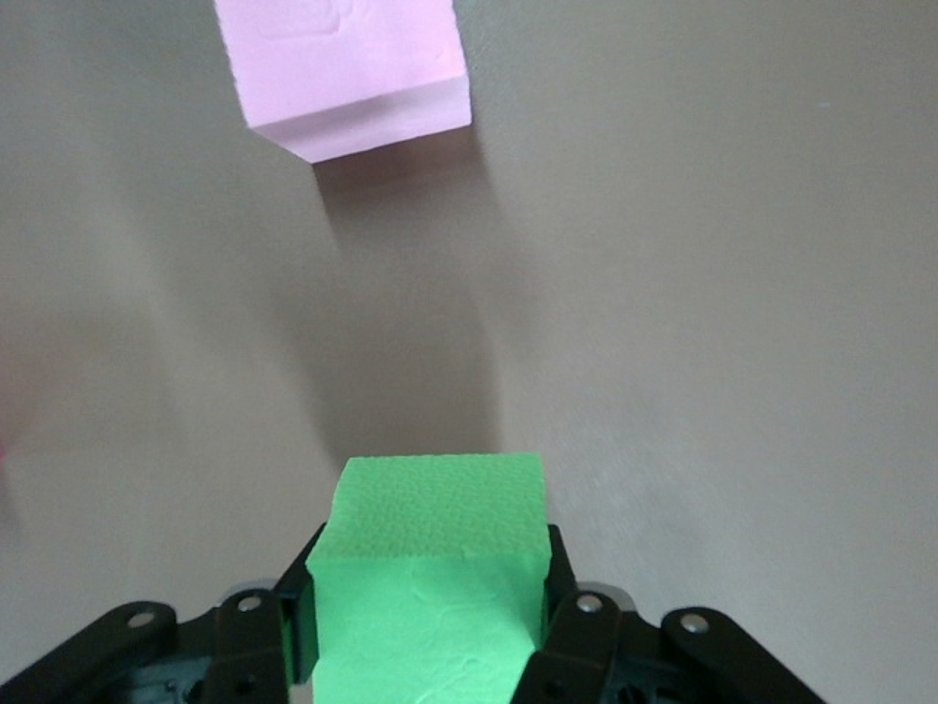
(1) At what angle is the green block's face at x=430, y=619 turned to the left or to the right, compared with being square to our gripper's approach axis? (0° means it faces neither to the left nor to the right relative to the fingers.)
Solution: 0°.
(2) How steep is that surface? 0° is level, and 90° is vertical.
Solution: 3°.
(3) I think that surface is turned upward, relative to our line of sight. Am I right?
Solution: No.
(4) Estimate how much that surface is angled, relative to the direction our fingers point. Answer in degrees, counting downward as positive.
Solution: 7
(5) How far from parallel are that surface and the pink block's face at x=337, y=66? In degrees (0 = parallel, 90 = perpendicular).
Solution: 1°.
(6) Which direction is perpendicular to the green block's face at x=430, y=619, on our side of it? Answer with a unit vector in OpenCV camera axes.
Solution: x=0.00, y=0.19, z=-0.98
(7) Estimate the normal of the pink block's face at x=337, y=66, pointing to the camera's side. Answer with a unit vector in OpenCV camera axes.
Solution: x=-0.01, y=0.18, z=-0.98
